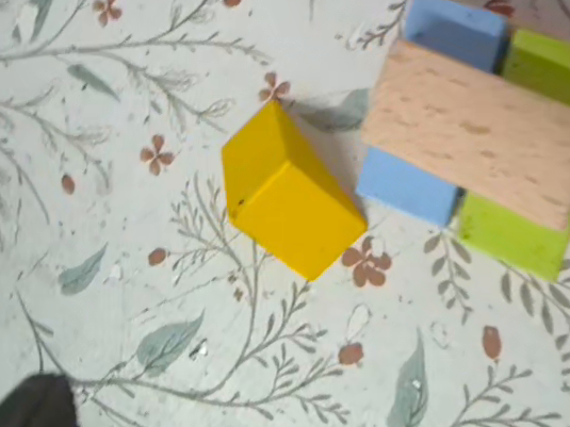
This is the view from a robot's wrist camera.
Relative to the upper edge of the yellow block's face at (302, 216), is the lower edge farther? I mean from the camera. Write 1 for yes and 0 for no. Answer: 1
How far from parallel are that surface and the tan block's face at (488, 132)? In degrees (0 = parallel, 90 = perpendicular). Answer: 42 degrees
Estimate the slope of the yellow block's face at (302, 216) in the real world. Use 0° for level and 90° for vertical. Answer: 43 degrees
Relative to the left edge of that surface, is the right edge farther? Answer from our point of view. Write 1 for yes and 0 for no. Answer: 1
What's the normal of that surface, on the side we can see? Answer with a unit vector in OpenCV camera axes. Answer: x=0.14, y=0.58, z=-0.81
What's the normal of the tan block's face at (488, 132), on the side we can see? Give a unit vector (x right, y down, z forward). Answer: x=-0.40, y=0.10, z=-0.91
